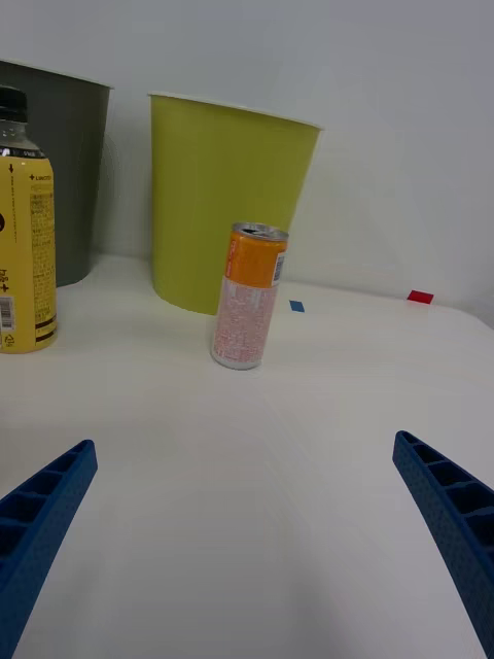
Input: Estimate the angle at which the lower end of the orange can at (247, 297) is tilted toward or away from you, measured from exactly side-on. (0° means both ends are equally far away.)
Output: Away from me by 24°
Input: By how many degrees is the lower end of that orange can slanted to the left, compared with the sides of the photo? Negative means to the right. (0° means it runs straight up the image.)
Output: 10
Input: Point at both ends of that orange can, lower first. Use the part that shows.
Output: (234, 369) and (260, 224)
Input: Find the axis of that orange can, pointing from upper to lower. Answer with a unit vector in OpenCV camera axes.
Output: [-0.16, 0.87, 0.46]
